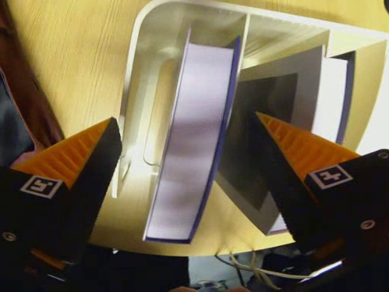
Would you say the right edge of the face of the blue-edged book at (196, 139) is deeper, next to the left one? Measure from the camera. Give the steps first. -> Normal (right, down, forward): x=0.14, y=0.25, z=-0.96
Result: yes
